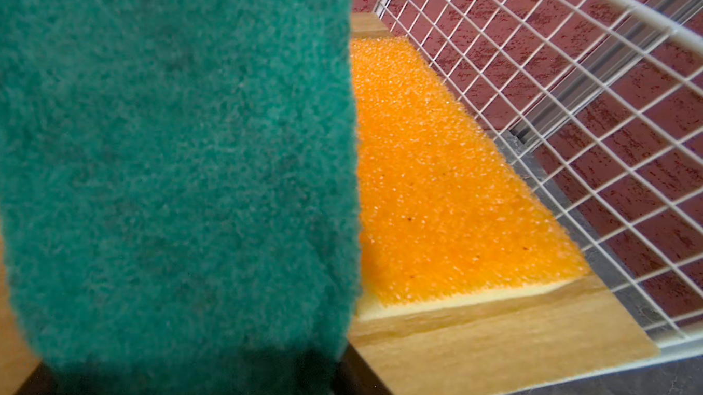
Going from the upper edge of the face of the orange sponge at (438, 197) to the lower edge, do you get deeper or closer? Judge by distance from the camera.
closer
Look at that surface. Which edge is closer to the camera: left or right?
the left edge
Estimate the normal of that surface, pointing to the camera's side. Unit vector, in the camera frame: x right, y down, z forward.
[0.37, -0.52, -0.77]
